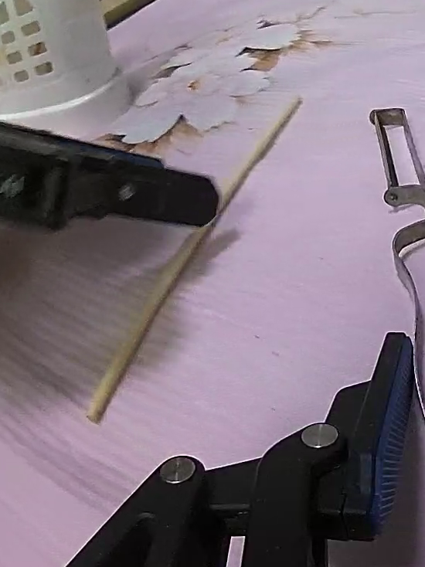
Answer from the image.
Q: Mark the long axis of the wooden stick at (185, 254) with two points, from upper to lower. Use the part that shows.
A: (302, 99) and (91, 420)
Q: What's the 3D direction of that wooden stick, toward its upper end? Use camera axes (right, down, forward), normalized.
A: [0.47, -0.75, 0.47]
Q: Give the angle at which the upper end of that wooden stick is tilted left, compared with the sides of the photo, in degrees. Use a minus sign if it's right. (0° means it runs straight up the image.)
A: -33
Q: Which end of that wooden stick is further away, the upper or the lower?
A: The upper end
